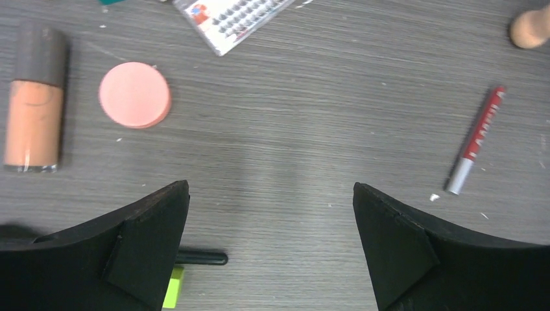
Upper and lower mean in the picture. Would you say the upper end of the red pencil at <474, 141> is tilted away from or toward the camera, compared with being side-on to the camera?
away from the camera
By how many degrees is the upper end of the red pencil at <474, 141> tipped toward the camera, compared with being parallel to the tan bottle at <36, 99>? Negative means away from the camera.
-17
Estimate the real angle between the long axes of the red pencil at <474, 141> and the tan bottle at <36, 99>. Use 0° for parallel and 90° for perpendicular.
25 degrees
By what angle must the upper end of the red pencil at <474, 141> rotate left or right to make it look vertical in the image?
turn it 24 degrees left
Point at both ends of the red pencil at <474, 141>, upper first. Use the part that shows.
<500, 85> and <451, 193>
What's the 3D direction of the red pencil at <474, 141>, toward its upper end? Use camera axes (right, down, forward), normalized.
(0.47, -0.88, 0.10)
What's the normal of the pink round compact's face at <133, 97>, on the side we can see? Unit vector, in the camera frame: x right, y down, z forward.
(0.16, 0.00, -0.99)
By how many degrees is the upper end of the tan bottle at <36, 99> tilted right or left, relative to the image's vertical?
6 degrees right
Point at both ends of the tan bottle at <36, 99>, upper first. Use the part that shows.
<44, 24> and <29, 171>
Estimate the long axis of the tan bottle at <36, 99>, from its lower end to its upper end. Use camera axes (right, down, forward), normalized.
(0.07, -1.00, 0.04)
